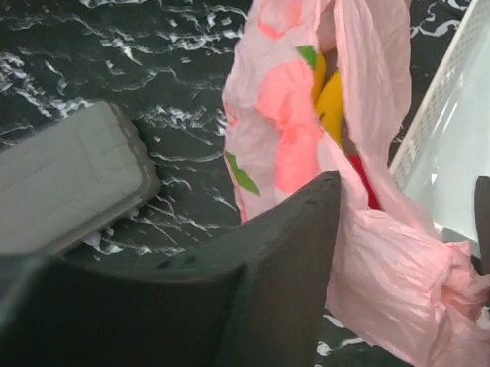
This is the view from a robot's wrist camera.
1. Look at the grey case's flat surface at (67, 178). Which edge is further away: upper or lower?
The upper edge
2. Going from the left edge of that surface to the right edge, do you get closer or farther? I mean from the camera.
Closer
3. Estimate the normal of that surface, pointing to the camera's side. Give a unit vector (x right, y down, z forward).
x=-0.37, y=-0.23, z=-0.90
